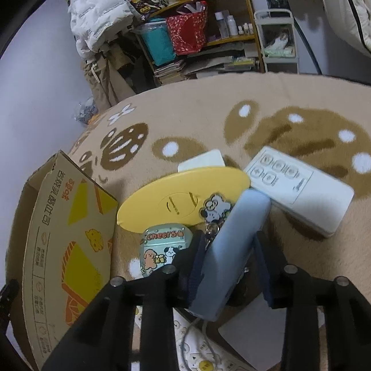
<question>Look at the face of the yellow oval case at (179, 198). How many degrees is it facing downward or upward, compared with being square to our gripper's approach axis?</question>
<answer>Up by 7°.</answer>
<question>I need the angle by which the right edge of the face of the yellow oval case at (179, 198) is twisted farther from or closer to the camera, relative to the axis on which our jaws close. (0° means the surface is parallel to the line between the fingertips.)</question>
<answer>Closer by 2°.</answer>
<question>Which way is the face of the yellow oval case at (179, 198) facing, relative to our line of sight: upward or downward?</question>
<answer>Down.</answer>
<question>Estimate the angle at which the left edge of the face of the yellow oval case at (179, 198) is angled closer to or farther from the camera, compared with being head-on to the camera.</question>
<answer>Farther by 18°.</answer>
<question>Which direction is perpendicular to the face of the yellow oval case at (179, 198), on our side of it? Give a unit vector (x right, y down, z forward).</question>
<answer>[-0.27, 0.10, -0.96]</answer>
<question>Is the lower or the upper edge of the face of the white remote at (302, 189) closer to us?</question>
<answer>Lower.</answer>
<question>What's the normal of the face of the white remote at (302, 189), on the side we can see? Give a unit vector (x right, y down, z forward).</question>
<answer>[-0.49, -0.52, -0.71]</answer>
